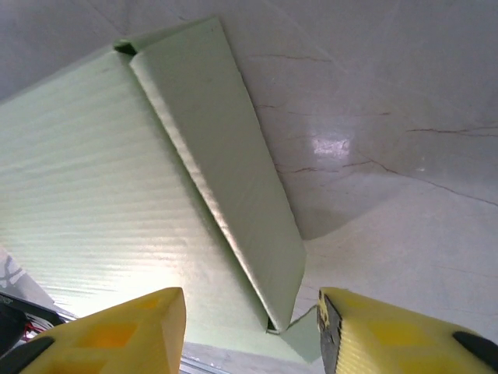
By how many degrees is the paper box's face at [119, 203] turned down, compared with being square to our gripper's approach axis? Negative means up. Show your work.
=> Normal (right, down, forward): [-0.33, 0.58, -0.75]
Fingers: [-0.01, -0.44, 0.90]
Result: 12
